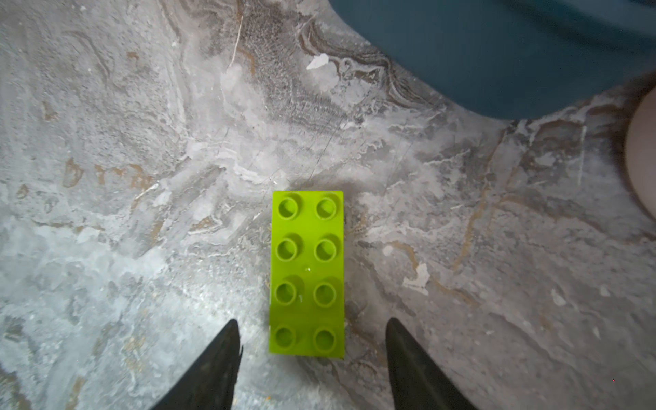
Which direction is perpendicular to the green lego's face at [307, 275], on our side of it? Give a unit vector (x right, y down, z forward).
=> x=-0.03, y=-0.11, z=-0.99
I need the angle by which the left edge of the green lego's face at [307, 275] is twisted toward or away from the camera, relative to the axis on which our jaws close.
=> 6 deg away
